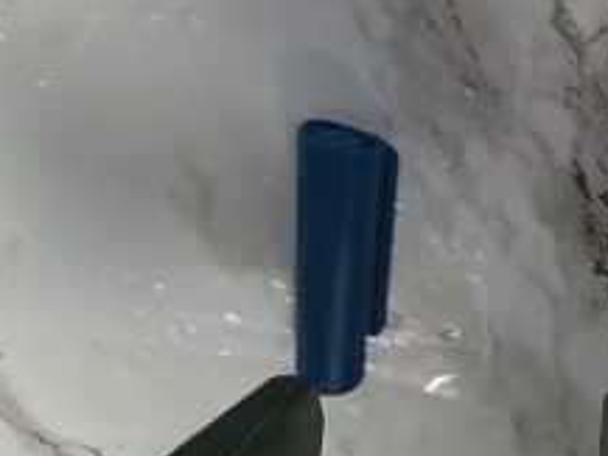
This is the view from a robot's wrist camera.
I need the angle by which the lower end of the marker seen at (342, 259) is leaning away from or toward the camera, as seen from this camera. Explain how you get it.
Ends: lower (332, 395); upper (352, 122)
Axis, upper to lower (right, down, forward): x=-0.04, y=0.87, z=0.50
Result: 32° away from the camera

